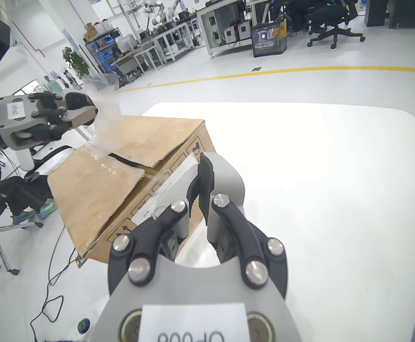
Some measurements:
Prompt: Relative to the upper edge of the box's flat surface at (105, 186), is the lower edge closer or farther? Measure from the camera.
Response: closer

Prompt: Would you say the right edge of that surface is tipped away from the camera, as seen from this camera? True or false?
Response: false

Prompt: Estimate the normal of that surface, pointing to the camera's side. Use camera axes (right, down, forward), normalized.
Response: (-0.31, -0.60, -0.74)

